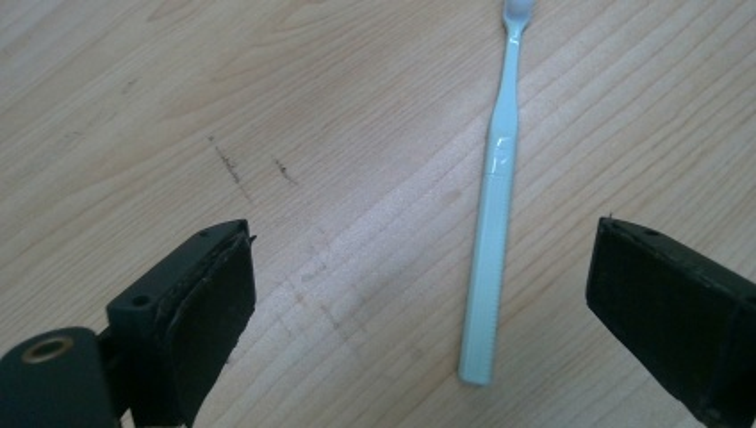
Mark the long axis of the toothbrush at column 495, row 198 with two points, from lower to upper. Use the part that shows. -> column 473, row 384 and column 517, row 0
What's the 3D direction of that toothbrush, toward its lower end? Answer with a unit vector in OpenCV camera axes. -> (-0.17, 0.97, -0.19)
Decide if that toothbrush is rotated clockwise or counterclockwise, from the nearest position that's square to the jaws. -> Clockwise.
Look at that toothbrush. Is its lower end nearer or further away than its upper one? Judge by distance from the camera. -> Nearer.
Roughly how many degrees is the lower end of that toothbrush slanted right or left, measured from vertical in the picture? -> Left by 6°.
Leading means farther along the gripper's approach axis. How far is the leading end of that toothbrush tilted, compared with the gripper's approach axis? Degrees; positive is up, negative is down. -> 61
